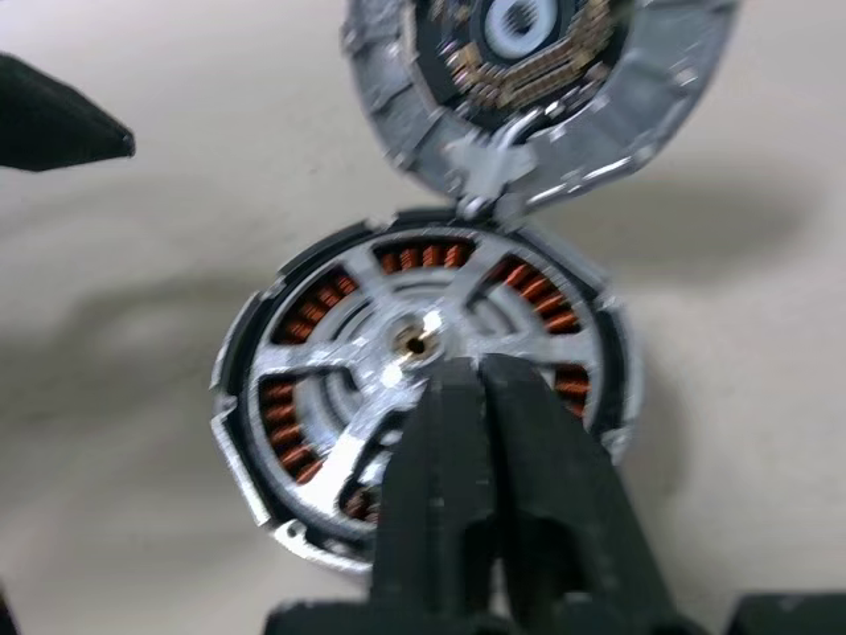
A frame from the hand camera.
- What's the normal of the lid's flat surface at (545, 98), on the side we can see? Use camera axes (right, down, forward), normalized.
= (-0.31, 0.23, -0.92)
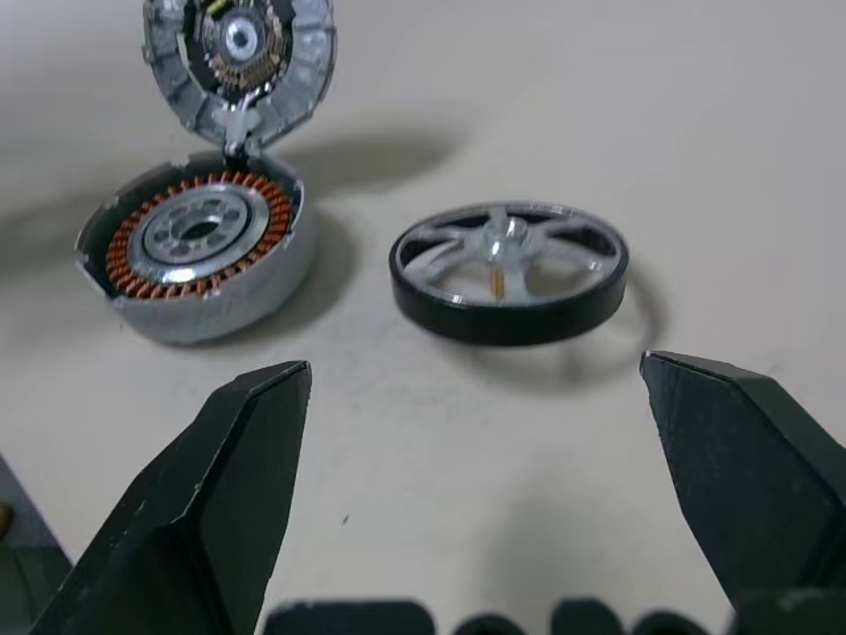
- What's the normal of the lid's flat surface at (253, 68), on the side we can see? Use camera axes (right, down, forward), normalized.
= (-0.14, 0.16, -0.98)
